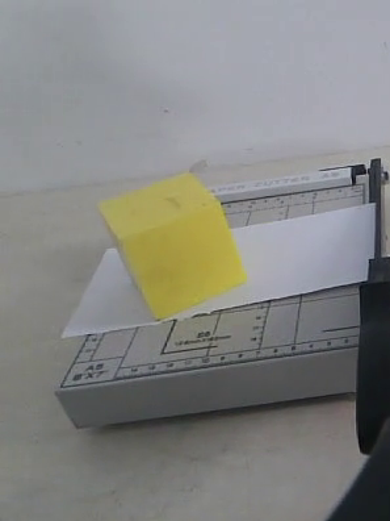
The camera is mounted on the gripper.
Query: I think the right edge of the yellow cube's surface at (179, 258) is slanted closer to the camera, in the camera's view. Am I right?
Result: Nope.
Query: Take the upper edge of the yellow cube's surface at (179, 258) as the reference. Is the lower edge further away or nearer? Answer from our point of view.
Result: Further away.
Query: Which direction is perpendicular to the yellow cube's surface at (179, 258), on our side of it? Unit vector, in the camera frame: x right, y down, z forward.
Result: x=0.31, y=0.38, z=-0.87
